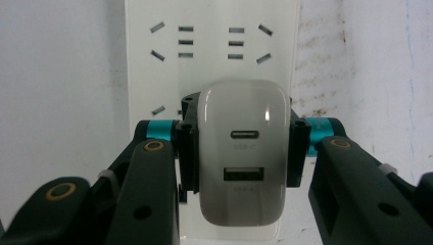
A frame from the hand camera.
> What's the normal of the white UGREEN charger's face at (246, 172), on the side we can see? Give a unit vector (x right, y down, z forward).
[0.03, 0.20, -0.98]
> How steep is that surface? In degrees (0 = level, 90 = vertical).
4°.
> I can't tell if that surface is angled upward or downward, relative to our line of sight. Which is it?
Down.
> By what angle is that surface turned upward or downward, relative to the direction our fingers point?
Up by 6°.
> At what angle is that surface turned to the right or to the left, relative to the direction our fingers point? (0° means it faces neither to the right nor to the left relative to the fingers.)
Right by 1°.
